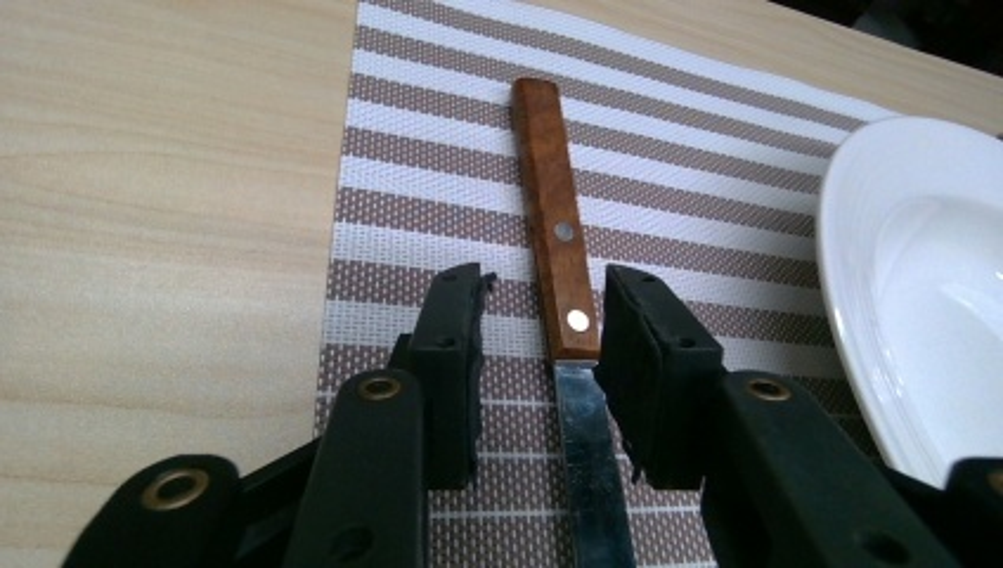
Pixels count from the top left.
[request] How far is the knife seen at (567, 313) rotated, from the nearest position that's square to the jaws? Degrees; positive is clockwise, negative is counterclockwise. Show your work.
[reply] Ends: upper (532, 76); lower (602, 566)
Axis, lower to upper (right, down, forward): (-0.08, -0.91, 0.40)
Fingers: (0.00, -0.30, 0.95)
Result: -6
